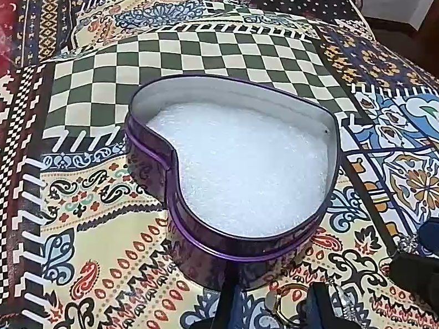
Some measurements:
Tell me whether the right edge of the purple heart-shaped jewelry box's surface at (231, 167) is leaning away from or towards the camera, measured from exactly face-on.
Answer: Away
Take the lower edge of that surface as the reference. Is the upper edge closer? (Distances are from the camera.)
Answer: Nope
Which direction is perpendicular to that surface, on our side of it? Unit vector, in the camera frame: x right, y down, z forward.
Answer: [0.18, -0.71, -0.68]
